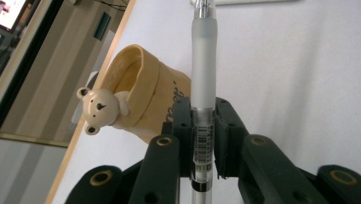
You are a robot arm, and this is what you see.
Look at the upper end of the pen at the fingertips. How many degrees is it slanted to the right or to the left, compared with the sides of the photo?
0 deg
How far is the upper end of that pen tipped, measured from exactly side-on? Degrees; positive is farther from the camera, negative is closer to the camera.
-6
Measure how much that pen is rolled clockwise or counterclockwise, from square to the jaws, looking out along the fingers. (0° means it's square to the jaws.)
0 deg
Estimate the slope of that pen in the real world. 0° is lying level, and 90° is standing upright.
23 deg
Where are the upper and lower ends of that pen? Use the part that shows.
(204, 0) and (203, 203)
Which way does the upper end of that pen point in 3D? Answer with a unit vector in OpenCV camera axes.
[-0.01, -1.00, -0.08]
